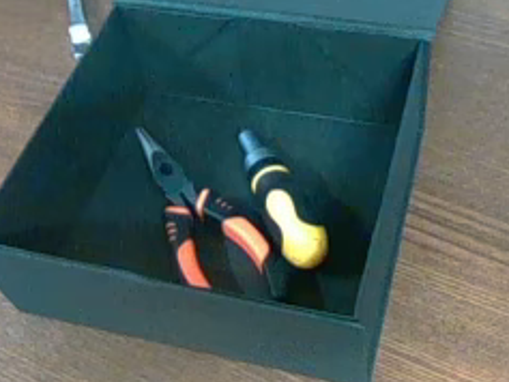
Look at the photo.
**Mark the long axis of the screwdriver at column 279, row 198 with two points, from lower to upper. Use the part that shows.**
column 315, row 266 and column 244, row 129

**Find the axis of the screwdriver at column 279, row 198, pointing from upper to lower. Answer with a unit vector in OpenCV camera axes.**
[0.34, 0.69, -0.64]

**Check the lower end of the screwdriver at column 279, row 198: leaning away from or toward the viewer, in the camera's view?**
toward the viewer

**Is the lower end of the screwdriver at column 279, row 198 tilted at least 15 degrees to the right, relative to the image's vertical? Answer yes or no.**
yes

